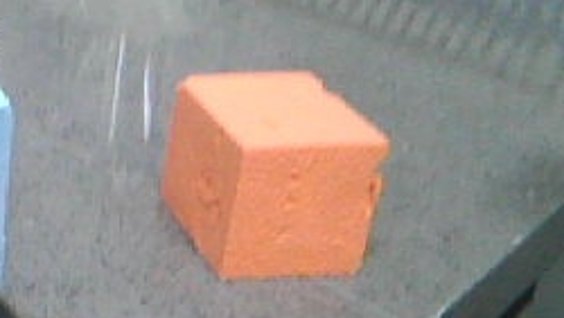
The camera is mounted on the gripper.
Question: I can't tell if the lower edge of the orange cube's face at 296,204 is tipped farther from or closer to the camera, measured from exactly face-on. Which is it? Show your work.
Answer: Normal (right, down, forward): x=0.43, y=0.48, z=-0.76
Result: farther

